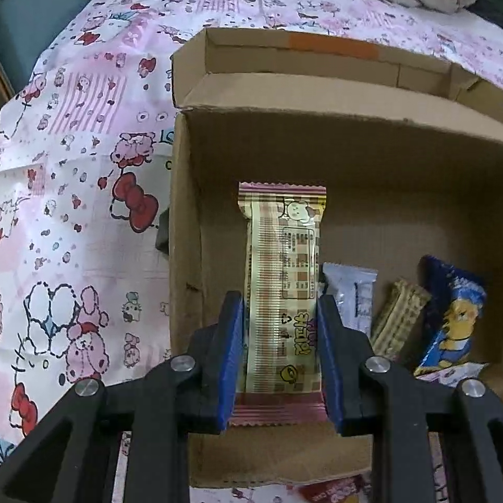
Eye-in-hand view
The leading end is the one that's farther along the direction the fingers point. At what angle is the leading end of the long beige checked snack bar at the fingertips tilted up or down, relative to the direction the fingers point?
54° up.

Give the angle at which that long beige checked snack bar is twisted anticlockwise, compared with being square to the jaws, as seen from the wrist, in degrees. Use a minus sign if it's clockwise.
-4

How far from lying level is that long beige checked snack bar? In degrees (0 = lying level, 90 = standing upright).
9°.

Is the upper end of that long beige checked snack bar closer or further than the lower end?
Further.

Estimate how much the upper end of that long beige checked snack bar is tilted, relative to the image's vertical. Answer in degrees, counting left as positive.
-3

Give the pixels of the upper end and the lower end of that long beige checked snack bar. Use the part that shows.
(287, 183) and (275, 395)

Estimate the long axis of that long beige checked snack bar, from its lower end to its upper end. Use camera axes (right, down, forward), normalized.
x=0.08, y=-0.96, z=0.27

